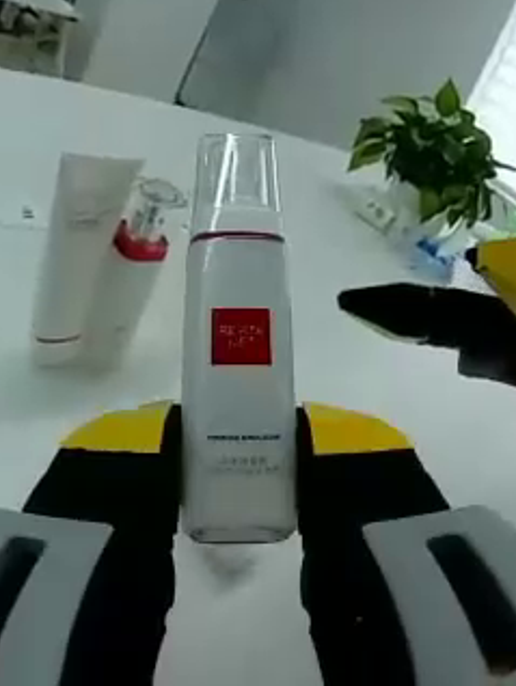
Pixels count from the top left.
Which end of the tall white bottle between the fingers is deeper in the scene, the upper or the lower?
upper
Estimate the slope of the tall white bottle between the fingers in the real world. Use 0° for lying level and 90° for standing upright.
28°
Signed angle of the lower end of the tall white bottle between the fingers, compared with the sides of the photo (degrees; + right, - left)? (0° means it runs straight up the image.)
0
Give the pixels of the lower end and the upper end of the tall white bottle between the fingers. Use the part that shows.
238,543 and 235,134
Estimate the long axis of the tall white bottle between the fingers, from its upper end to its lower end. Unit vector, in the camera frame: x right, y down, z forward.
x=0.03, y=0.95, z=-0.30
